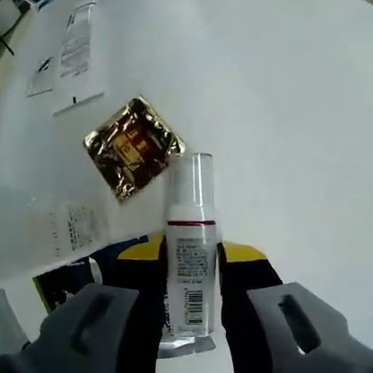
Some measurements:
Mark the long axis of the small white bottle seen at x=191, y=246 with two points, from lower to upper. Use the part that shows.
x=190, y=335 and x=191, y=153
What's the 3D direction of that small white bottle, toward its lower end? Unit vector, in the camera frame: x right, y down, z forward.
(-0.01, 0.98, -0.21)
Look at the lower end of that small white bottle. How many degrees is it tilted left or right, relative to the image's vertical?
0°.
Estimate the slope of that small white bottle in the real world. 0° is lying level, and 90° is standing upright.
7°.
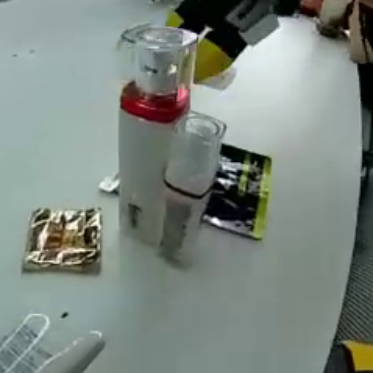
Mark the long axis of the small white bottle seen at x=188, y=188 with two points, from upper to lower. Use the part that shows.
x=202, y=114 and x=172, y=261
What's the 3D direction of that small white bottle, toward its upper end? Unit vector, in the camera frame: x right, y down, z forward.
(0.15, -0.75, -0.64)
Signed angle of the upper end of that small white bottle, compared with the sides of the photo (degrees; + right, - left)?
11
